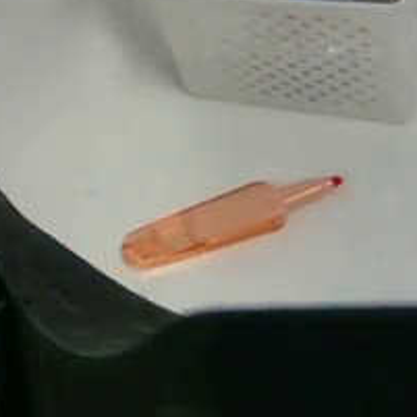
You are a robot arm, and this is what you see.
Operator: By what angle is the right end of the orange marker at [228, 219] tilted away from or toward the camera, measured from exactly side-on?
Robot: 0 degrees
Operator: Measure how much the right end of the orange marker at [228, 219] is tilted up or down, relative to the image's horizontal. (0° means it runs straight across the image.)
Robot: 20 degrees up
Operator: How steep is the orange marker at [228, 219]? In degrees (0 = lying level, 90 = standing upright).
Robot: 0 degrees
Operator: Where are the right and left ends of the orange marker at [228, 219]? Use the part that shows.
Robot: [342, 178] and [123, 258]
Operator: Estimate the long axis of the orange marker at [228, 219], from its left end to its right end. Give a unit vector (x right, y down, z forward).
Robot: x=0.93, y=-0.38, z=-0.02
